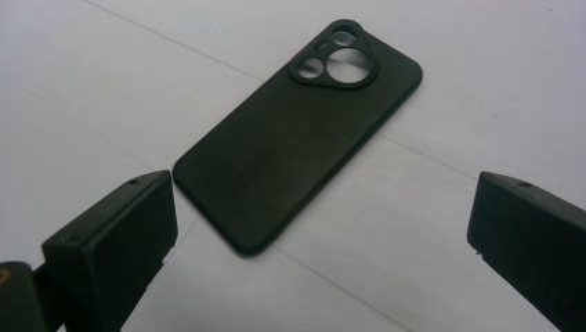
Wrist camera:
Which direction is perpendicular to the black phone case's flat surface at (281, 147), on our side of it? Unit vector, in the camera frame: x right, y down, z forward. (-0.07, -0.35, -0.93)
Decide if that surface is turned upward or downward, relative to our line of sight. Upward
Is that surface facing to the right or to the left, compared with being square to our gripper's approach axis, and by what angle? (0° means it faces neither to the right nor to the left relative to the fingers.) 6 degrees to the left
